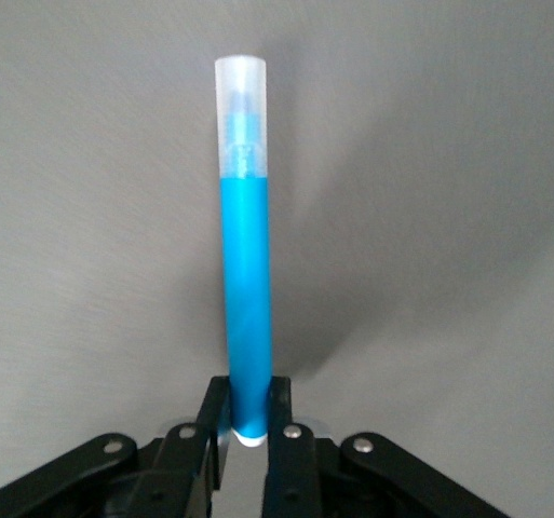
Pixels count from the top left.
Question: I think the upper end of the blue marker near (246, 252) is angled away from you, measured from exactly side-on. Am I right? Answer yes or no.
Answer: No

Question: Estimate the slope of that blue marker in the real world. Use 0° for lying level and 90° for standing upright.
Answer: 1°

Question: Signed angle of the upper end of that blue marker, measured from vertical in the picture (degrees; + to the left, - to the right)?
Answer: 1

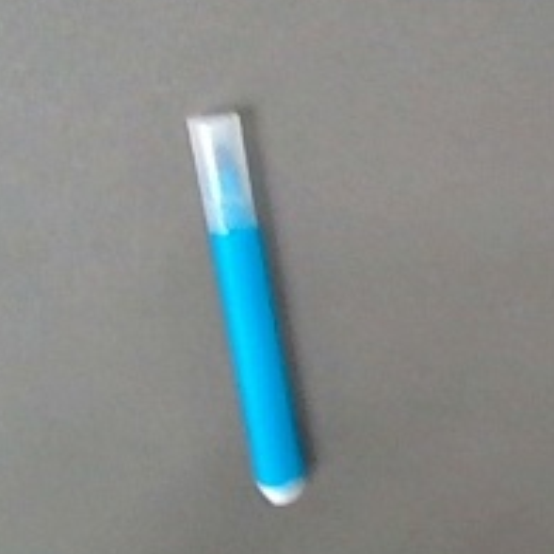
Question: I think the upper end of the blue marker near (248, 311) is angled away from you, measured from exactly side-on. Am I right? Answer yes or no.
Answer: No

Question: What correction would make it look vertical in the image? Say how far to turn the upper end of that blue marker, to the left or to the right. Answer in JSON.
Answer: {"turn": "right", "degrees": 10}

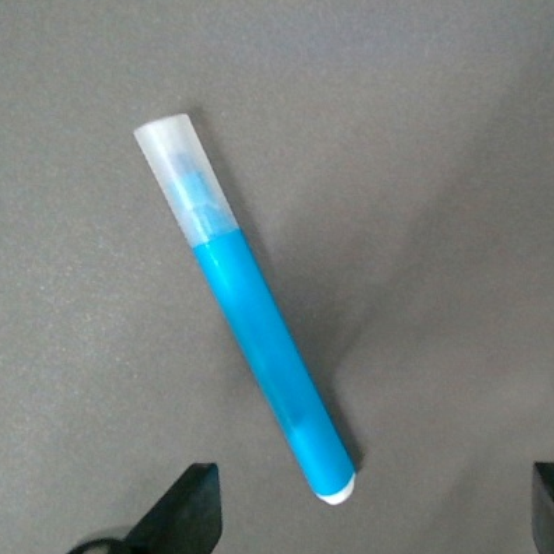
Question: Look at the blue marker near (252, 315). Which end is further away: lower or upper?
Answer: Lower

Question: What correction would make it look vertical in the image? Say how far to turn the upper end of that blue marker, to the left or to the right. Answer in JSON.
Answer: {"turn": "right", "degrees": 26}

